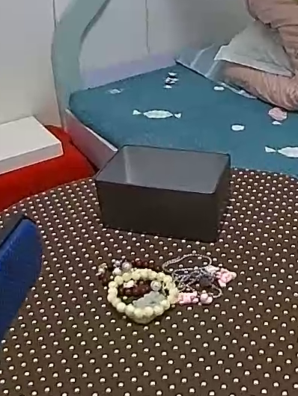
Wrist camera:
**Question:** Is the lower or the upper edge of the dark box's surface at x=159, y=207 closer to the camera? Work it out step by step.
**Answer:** Normal (right, down, forward): [-0.34, 0.54, -0.77]
Result: upper

